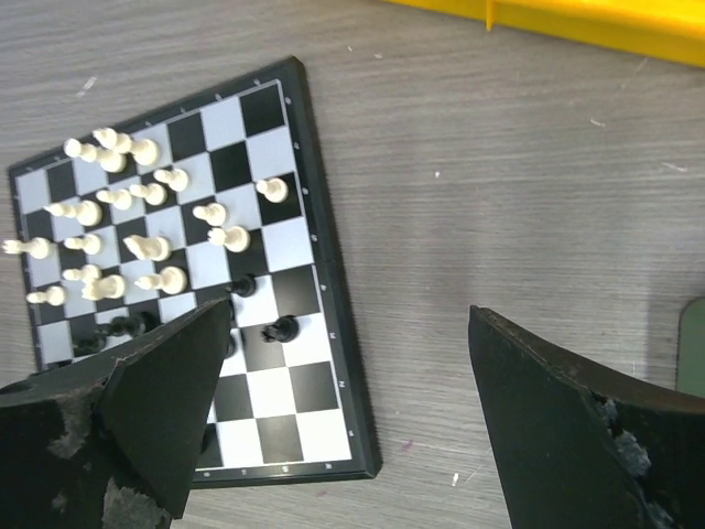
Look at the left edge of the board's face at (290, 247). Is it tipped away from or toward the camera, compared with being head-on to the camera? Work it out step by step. Normal (right, down, forward): x=-0.30, y=-0.01, z=-0.96
Result: Away.
